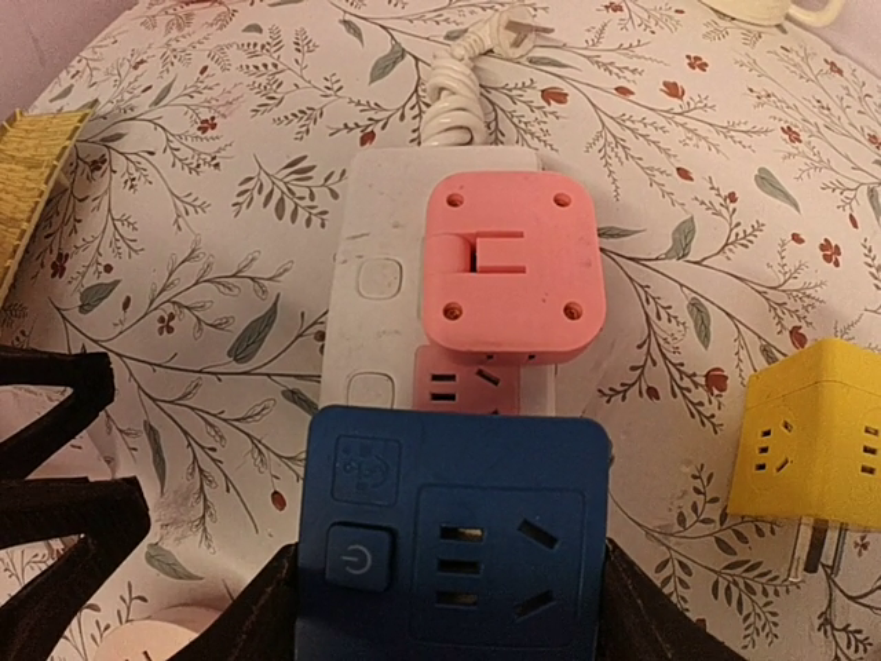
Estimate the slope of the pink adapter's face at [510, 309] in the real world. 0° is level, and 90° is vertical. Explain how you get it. Normal (right, down, forward): (-0.10, -0.32, -0.94)
Up: (-0.08, -0.32, -0.94)
Result: 1 degree
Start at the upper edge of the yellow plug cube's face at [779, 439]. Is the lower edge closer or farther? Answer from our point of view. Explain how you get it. Normal (right, down, forward): (-0.95, -0.26, 0.17)
Result: closer
